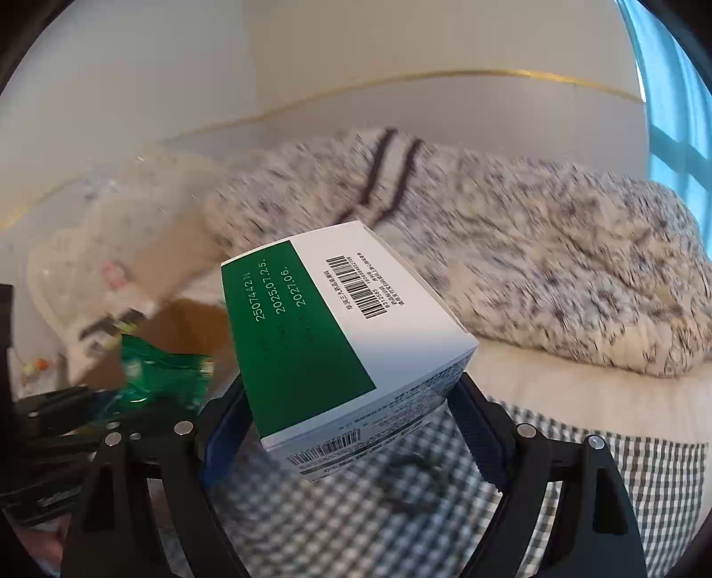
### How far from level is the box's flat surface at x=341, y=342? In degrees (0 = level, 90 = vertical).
17 degrees.

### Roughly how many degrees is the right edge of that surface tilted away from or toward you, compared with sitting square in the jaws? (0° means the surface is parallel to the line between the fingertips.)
1 degree toward.

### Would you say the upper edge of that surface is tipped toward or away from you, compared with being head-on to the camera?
Away.

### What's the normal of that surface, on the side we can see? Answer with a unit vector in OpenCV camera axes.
x=-0.01, y=-0.68, z=-0.73

